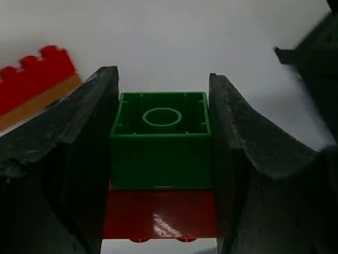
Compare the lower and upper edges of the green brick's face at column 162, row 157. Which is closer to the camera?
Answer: The upper edge.
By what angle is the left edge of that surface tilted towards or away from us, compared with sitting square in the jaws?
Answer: 2 degrees towards us.
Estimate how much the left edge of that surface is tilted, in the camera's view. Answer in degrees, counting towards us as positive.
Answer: 0
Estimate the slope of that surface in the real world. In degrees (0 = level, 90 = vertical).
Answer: 36 degrees.
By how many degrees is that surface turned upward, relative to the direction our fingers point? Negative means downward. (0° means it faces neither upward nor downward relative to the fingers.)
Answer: 31
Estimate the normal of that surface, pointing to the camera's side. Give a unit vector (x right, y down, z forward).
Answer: (0.01, 0.53, -0.85)
